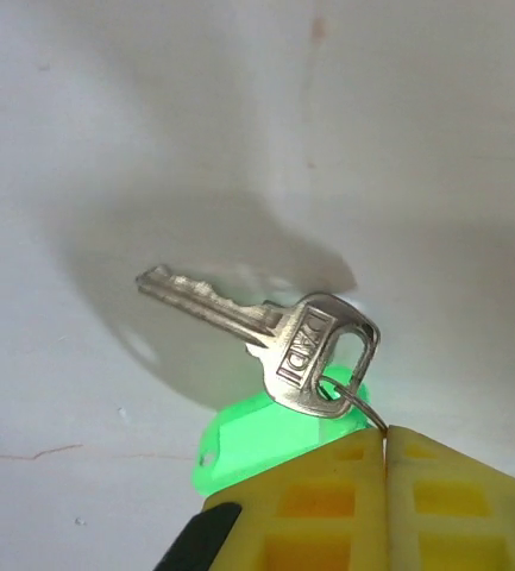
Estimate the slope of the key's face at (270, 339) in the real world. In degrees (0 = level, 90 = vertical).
26 degrees
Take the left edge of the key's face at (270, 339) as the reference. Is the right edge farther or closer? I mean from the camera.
closer
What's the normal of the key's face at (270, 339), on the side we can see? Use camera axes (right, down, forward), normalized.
[-0.31, -0.01, -0.95]
